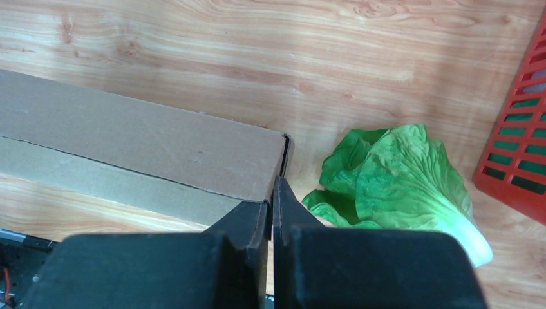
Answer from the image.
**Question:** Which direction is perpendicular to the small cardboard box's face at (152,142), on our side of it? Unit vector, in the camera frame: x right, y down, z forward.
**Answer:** x=0.16, y=-0.69, z=-0.70

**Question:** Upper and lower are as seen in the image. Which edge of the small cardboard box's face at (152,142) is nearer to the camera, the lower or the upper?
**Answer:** Lower.

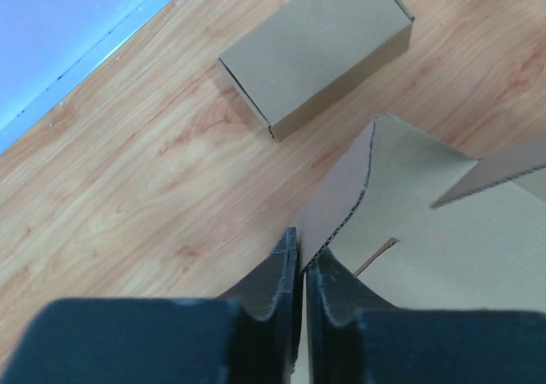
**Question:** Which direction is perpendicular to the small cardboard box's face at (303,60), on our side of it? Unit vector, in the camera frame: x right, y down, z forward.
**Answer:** x=-0.14, y=-0.01, z=-0.99

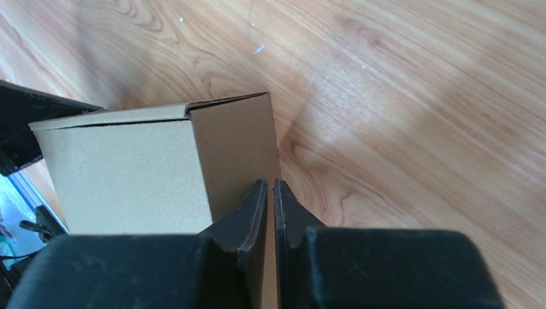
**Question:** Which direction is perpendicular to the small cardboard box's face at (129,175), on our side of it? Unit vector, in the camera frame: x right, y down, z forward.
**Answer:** x=-0.49, y=0.31, z=-0.82

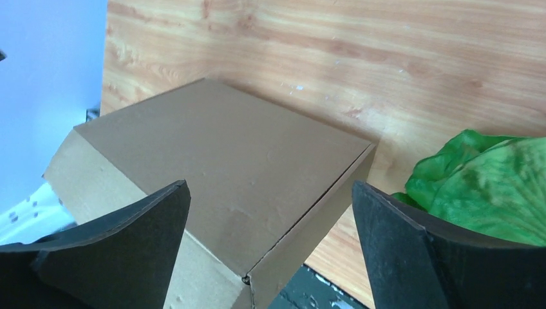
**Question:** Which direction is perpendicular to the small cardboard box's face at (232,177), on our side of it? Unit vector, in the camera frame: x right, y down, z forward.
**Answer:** x=0.03, y=-0.79, z=-0.61

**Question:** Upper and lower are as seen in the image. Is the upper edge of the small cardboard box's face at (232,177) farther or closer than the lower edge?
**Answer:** Farther.

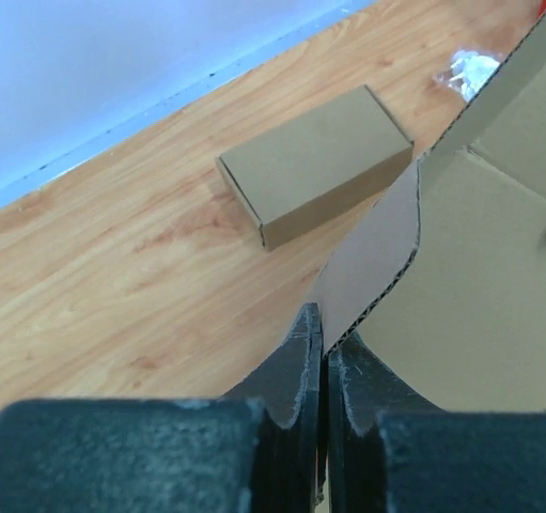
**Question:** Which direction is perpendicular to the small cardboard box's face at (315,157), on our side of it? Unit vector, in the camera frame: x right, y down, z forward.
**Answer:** x=-0.09, y=-0.34, z=-0.94

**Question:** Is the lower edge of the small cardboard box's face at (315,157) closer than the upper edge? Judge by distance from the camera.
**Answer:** Yes.

